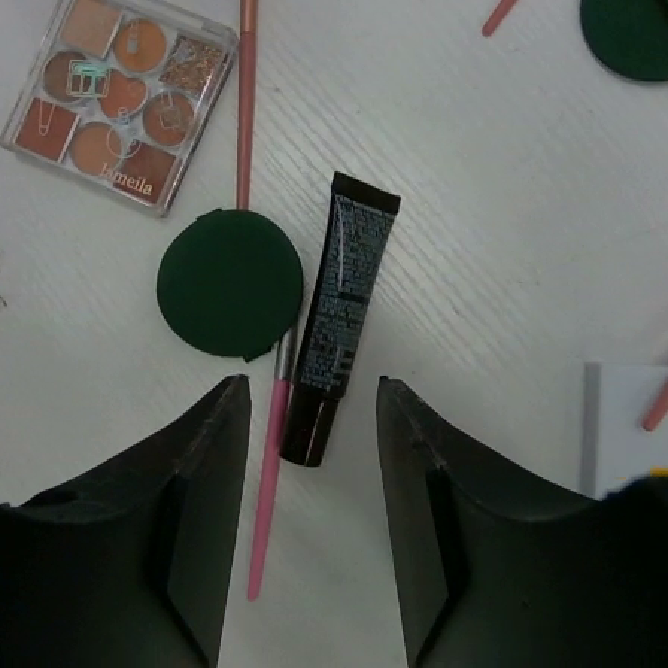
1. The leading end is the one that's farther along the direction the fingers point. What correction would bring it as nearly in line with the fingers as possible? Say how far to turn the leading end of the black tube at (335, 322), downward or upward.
turn it 42 degrees down
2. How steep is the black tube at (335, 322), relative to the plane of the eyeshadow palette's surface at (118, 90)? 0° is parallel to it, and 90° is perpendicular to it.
1 degree
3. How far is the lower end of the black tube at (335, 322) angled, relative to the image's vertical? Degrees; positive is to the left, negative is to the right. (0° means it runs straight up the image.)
15
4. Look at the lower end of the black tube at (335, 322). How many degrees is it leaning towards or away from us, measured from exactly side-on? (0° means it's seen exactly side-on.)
2 degrees away
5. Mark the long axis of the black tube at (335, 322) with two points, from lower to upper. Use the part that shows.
(297, 464) and (372, 180)
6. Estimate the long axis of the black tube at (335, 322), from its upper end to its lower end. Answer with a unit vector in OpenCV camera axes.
x=-0.25, y=0.97, z=0.05
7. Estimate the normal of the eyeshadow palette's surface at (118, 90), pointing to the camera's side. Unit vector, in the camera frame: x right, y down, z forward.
x=-0.04, y=0.02, z=-1.00
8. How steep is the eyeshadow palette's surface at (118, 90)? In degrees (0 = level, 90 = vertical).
1 degree
